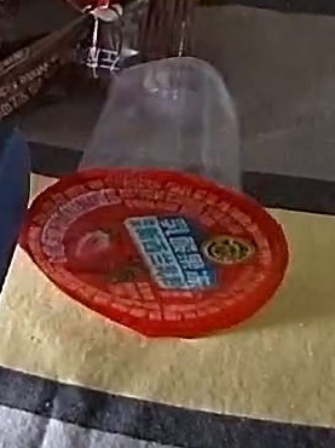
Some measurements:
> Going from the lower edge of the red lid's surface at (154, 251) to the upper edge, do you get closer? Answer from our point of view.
yes
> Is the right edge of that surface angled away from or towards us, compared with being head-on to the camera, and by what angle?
0°
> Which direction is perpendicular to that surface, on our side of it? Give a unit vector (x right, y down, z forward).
x=0.02, y=0.73, z=-0.68
